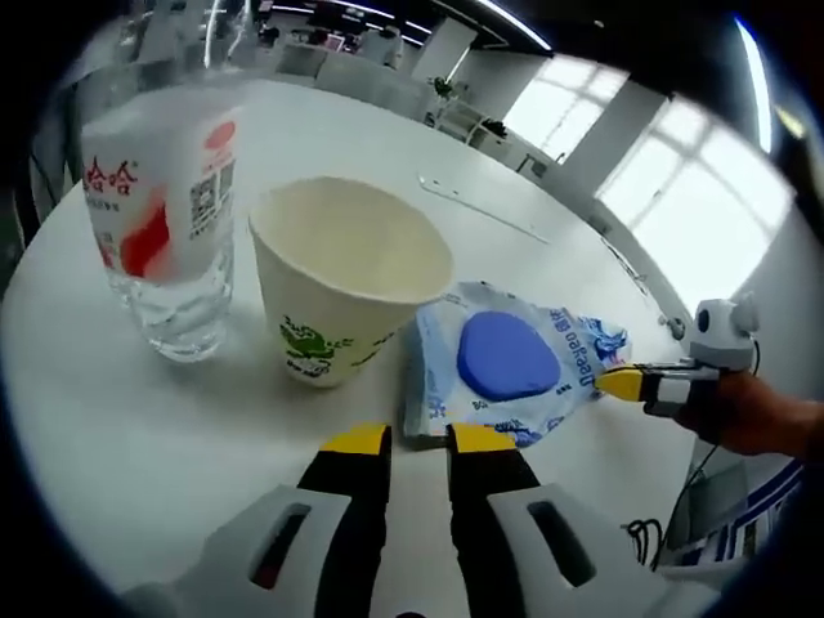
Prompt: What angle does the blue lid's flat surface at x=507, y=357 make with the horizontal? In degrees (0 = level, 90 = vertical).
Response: 3 degrees

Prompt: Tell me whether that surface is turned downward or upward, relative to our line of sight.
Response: upward

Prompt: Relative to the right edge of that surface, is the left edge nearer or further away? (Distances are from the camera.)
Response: nearer

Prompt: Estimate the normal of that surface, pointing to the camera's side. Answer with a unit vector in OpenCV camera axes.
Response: x=0.45, y=-0.55, z=-0.70

